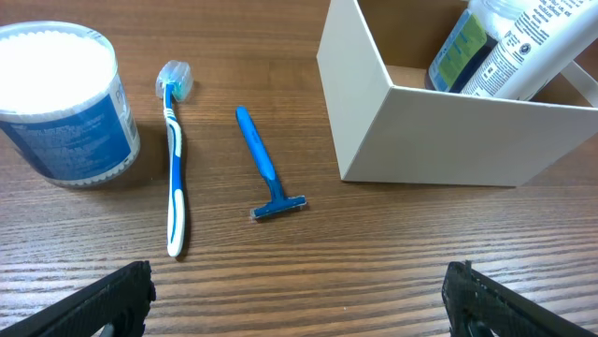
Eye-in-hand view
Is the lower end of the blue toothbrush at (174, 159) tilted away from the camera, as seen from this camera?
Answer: Nope.
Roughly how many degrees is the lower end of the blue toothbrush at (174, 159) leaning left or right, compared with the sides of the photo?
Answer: 3° right.
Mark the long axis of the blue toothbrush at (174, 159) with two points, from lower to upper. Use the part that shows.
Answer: (179, 255) and (169, 60)
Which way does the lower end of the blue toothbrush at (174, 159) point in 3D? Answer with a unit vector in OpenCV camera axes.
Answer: x=0.25, y=0.82, z=-0.51
